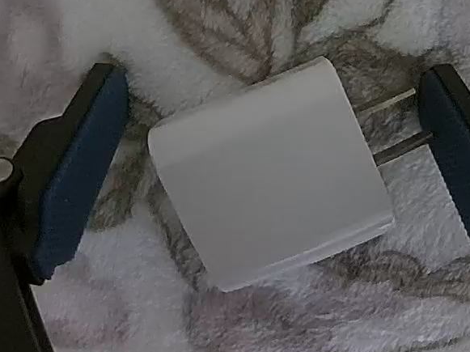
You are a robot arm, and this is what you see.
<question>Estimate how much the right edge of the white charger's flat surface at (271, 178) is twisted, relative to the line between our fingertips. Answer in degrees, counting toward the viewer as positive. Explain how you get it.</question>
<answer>Normal (right, down, forward): (0.01, 0.15, -0.99)
Line between the fingertips: (1.00, 0.02, -0.05)
Result: -4</answer>
